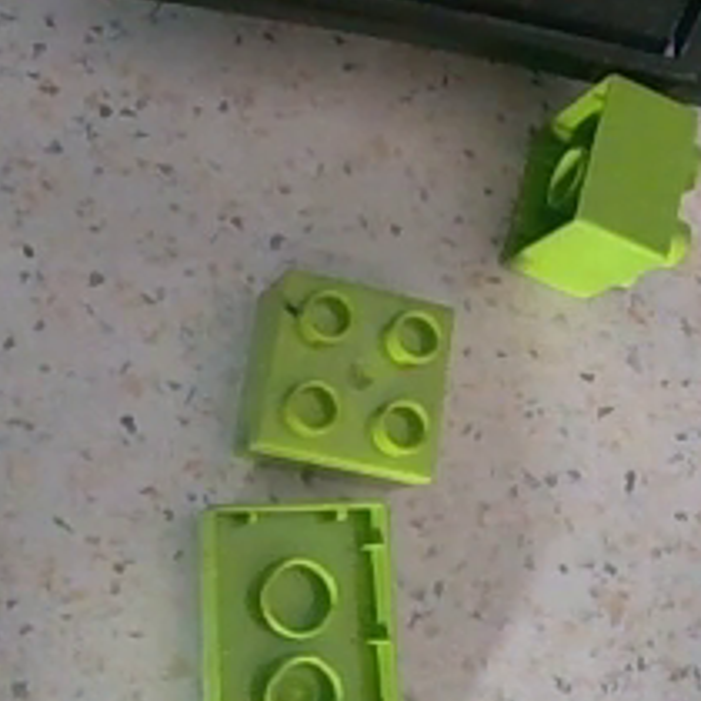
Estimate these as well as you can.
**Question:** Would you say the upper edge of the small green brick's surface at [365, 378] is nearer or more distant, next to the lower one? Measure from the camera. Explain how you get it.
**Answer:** Normal (right, down, forward): x=0.27, y=-0.18, z=-0.94
Result: More distant.

